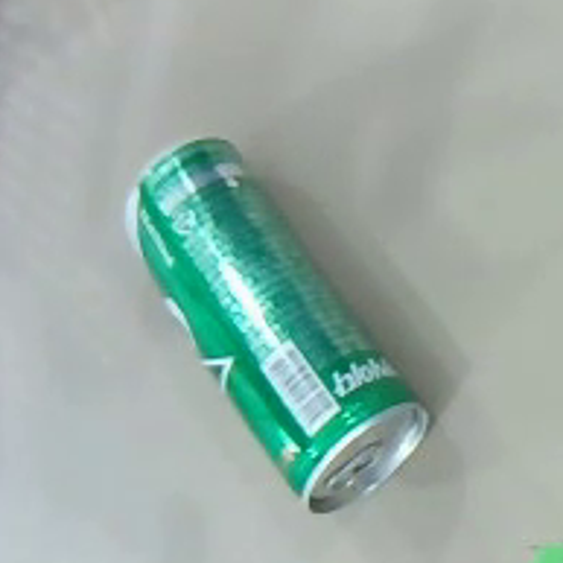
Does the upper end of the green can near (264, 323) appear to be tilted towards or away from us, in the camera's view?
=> Away from us.
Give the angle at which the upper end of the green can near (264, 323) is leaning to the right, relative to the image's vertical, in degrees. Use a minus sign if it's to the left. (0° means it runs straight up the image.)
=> -34
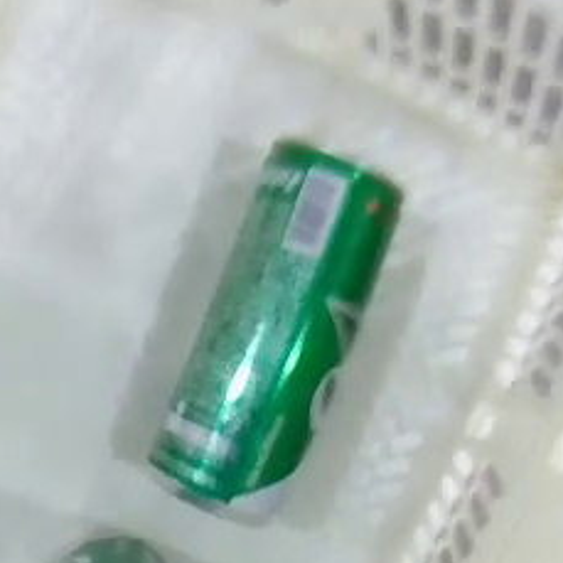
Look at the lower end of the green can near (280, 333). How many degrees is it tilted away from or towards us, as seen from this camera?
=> Towards us by 1°.
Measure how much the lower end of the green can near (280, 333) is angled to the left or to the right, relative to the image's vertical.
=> To the left by 22°.
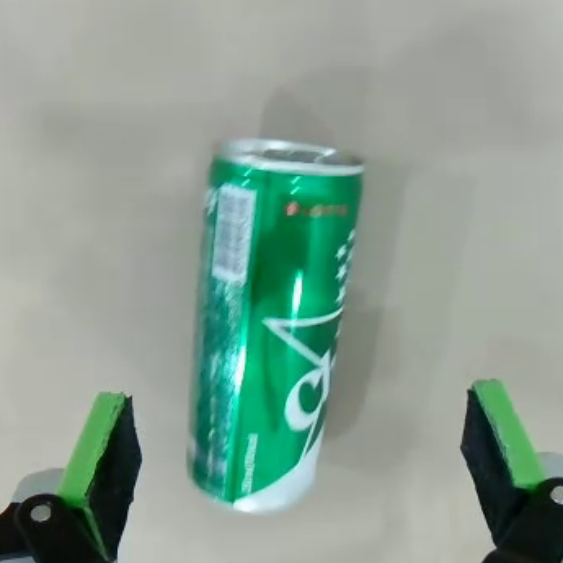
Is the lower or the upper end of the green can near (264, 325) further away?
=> The lower end.
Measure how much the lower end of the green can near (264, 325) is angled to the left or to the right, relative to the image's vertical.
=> To the left by 6°.
